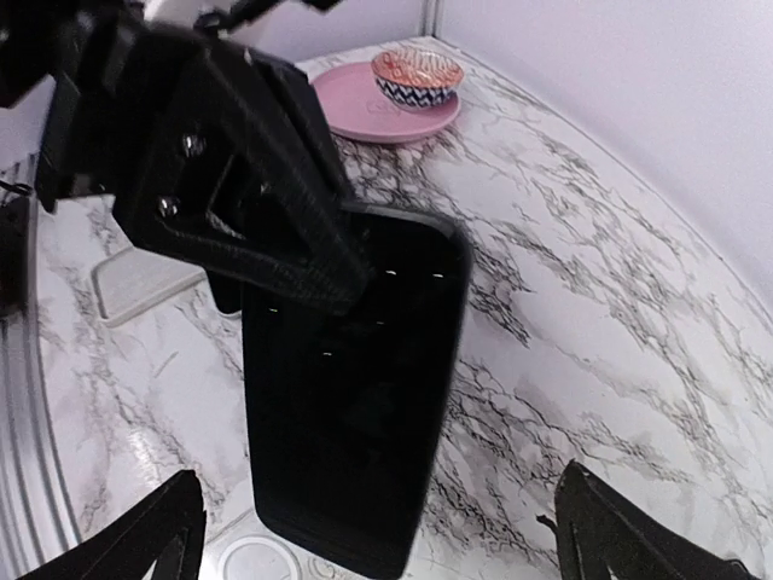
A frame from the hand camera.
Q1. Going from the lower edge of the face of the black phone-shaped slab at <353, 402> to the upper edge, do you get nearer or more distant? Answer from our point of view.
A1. nearer

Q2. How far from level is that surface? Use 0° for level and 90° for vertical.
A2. 55°

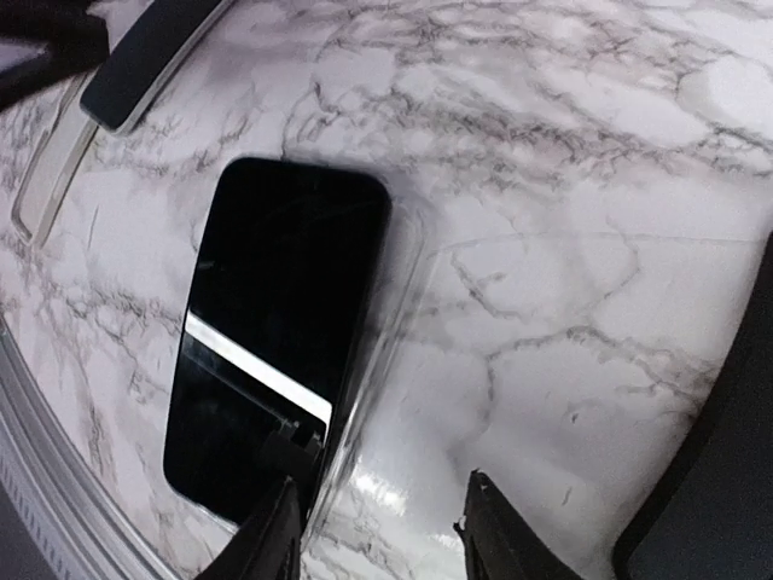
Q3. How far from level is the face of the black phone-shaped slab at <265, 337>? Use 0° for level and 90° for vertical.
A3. 2°

